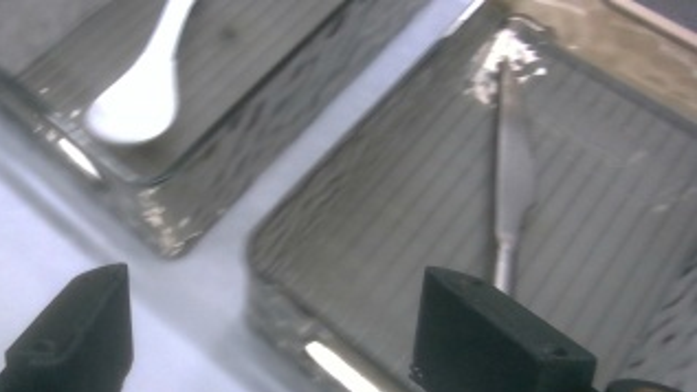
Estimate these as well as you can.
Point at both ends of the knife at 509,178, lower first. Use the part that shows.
509,291 and 509,57
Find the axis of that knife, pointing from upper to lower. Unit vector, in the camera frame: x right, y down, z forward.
(-0.11, 0.84, -0.53)
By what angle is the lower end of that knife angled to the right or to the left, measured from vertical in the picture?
0°
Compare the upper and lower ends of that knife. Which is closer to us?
the lower end
